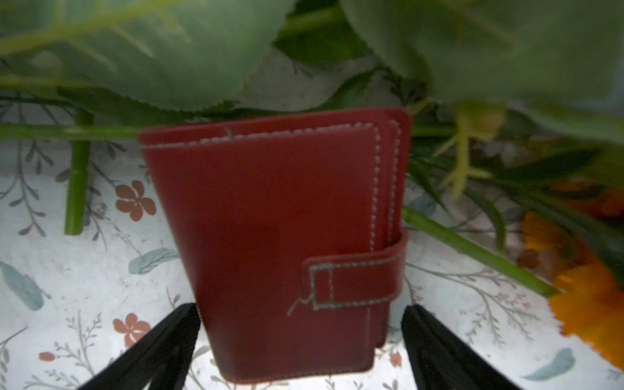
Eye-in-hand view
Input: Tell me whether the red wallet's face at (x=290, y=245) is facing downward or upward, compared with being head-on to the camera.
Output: Downward
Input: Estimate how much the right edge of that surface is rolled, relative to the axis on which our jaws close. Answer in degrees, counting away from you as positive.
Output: 1
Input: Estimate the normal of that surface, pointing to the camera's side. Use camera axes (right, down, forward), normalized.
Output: x=0.05, y=0.38, z=-0.93
